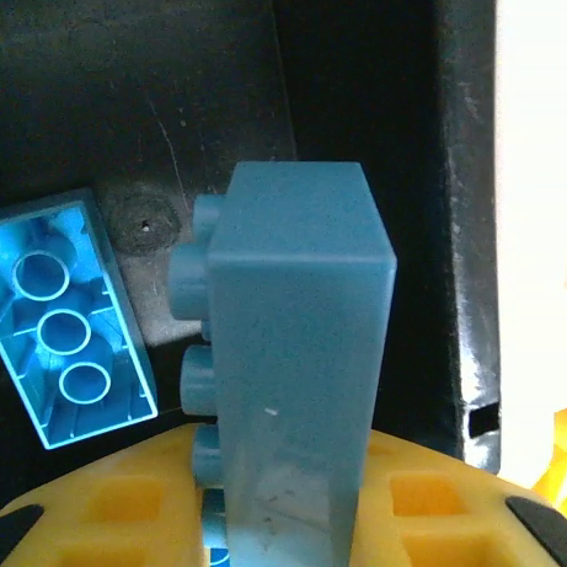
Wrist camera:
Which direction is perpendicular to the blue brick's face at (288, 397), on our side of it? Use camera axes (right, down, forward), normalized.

(-0.02, 0.50, -0.86)

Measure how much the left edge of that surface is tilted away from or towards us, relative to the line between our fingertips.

3 degrees away from us

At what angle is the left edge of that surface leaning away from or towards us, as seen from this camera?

1 degree away from us

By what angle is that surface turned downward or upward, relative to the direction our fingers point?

3 degrees downward

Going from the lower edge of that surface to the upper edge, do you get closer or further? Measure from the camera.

closer

